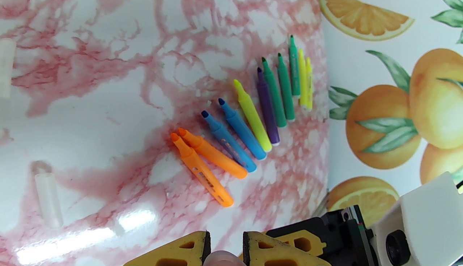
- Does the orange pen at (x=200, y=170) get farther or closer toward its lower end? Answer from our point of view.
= Farther.
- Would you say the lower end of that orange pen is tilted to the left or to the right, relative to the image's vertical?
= To the right.
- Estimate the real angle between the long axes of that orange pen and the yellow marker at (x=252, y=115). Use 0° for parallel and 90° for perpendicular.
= 4°.
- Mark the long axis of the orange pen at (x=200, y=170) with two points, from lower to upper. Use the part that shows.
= (x=230, y=206) and (x=171, y=133)
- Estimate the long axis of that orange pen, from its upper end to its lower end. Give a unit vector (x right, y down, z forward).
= (0.42, 0.70, 0.58)
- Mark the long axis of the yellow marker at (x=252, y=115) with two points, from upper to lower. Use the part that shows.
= (x=235, y=79) and (x=268, y=151)
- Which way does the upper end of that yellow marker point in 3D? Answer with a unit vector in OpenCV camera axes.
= (-0.41, -0.74, -0.53)
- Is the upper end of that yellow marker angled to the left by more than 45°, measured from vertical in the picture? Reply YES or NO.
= NO
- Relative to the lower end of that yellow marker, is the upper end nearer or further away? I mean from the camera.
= Nearer.
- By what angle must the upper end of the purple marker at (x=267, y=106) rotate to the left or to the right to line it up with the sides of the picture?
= Turn it 13° to the right.
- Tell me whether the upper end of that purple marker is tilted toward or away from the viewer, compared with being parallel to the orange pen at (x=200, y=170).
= Away from the viewer.
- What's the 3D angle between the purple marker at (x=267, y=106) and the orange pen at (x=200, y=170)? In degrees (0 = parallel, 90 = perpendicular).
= 21°.
